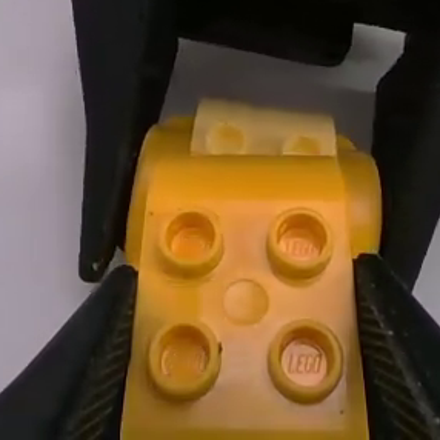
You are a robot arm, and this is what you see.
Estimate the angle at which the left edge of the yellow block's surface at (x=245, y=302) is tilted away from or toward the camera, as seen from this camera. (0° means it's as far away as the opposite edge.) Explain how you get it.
Normal (right, down, forward): (0.01, -0.40, -0.92)
Result: toward by 3°
